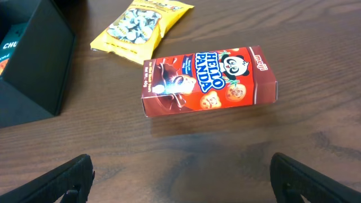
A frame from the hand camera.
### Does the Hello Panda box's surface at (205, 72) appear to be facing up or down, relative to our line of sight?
up

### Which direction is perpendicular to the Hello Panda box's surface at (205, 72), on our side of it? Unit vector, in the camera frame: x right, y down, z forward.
(-0.10, -0.55, -0.83)

